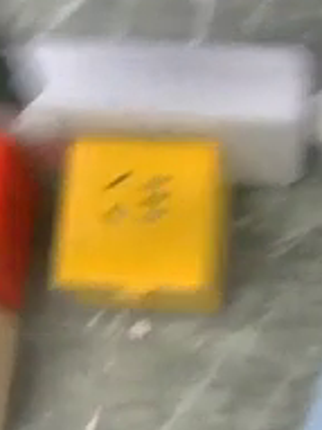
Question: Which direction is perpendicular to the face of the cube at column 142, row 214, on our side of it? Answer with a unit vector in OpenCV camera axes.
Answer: [-0.16, -0.24, -0.96]

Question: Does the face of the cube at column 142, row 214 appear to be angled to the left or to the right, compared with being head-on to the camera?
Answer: To the left

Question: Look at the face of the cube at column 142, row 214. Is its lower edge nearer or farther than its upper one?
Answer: Nearer

